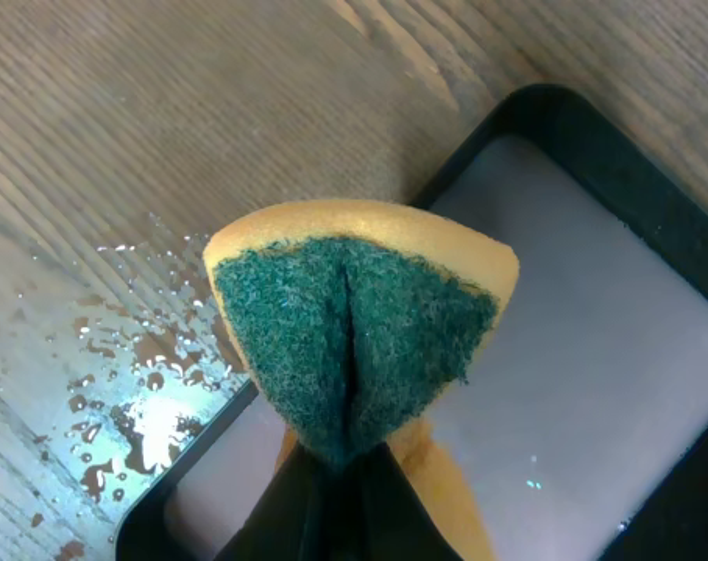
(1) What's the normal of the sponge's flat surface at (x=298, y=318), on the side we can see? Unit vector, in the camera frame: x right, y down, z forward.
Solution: (0.04, -0.11, -0.99)
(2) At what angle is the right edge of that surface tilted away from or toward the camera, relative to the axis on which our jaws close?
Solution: 1° away.
